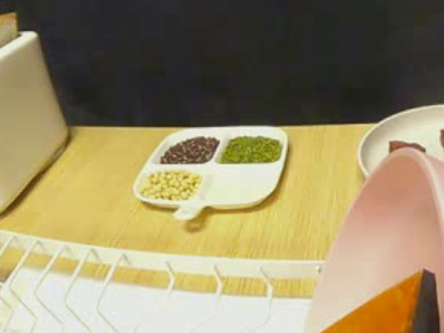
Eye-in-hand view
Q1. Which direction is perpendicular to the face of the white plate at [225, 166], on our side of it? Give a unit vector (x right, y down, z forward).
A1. x=-0.18, y=-0.83, z=-0.52

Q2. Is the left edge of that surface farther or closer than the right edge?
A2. Farther.

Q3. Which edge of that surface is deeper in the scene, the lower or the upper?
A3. Upper.

